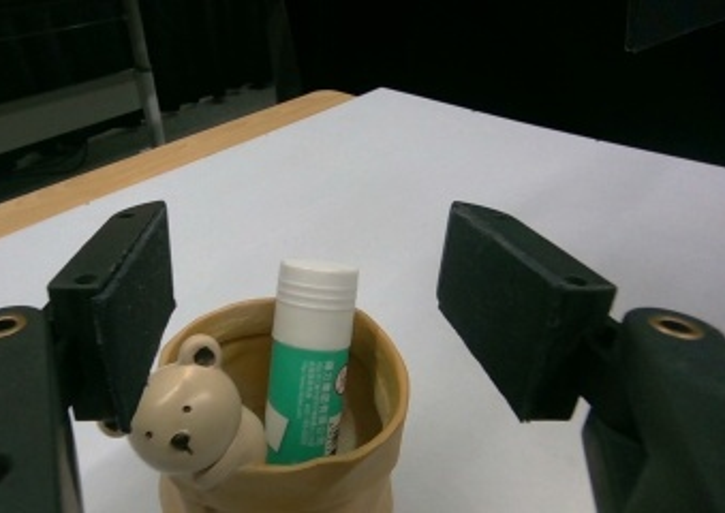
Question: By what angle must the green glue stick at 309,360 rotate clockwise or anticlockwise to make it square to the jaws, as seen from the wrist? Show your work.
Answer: Ends: upper 316,260; lower 300,467
Axis, lower to upper (right, down, forward): [0.08, -0.99, -0.07]
Fingers: [-0.18, -0.30, 0.94]
Result: turn it anticlockwise by 4 degrees

